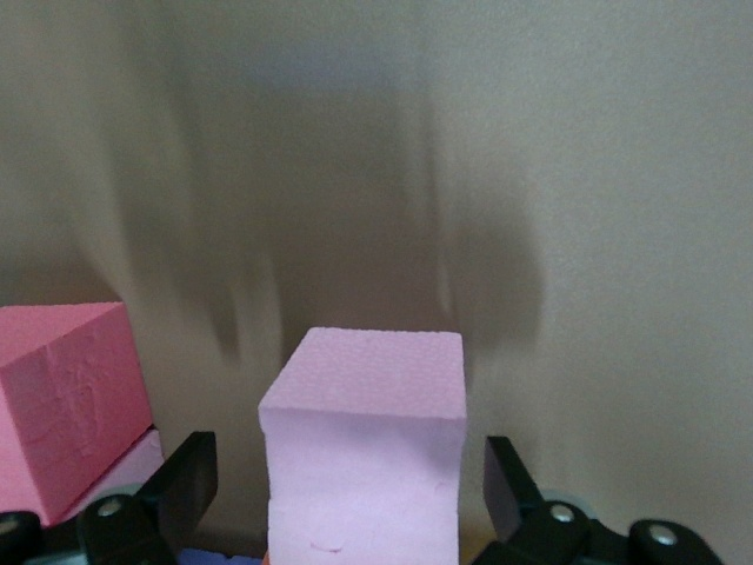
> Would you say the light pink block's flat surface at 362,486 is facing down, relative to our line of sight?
Yes.
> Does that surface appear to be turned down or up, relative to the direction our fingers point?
Down.
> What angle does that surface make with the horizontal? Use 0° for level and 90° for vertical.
2 degrees.
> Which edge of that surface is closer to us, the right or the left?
The right edge.
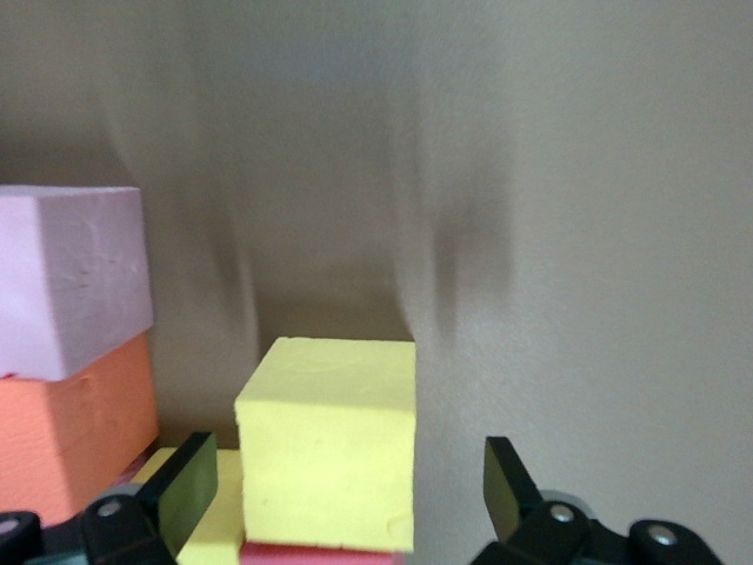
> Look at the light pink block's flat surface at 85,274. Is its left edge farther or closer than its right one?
Closer.
